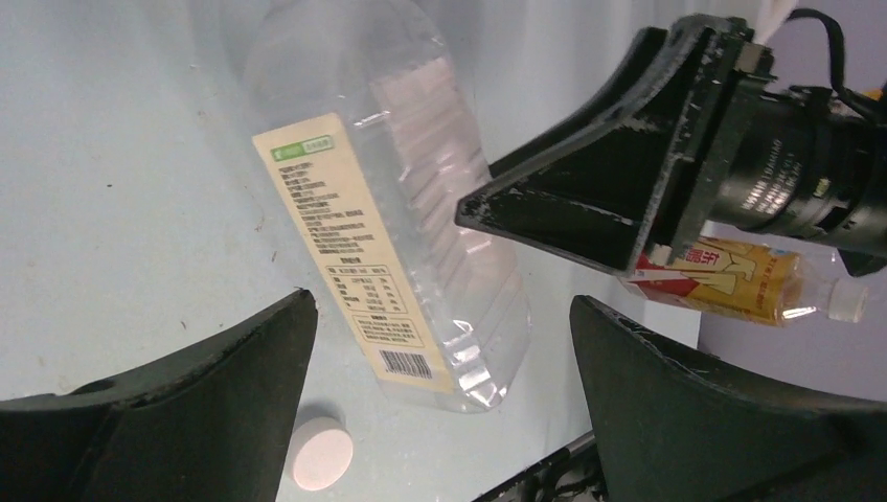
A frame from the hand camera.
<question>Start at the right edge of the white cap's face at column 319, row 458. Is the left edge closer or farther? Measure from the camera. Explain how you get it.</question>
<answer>Normal (right, down, forward): x=0.59, y=0.18, z=-0.79
Result: Closer</answer>
